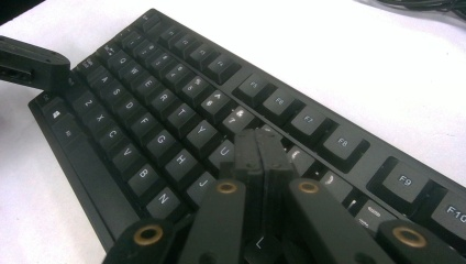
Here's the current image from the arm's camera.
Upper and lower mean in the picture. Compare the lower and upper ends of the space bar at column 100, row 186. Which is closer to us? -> Lower.
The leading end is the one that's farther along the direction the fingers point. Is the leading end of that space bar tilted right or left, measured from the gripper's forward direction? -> Left.
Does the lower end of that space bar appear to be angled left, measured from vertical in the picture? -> No.
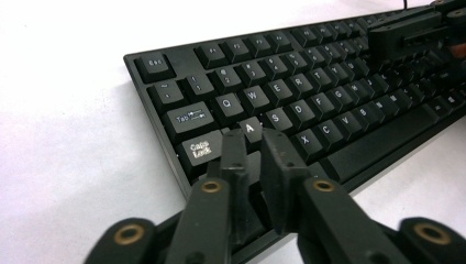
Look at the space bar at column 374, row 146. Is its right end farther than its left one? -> Yes.
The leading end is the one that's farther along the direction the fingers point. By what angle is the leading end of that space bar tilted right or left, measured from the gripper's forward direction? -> Right by 59 degrees.
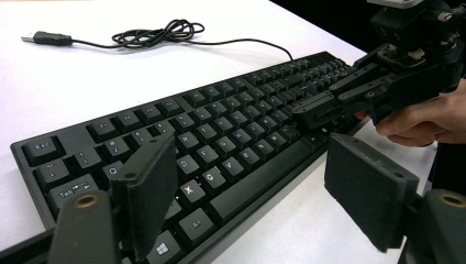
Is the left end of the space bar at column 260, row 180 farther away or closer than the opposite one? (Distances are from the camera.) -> Closer.
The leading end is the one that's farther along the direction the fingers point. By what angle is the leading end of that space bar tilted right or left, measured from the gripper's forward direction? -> Right by 45 degrees.
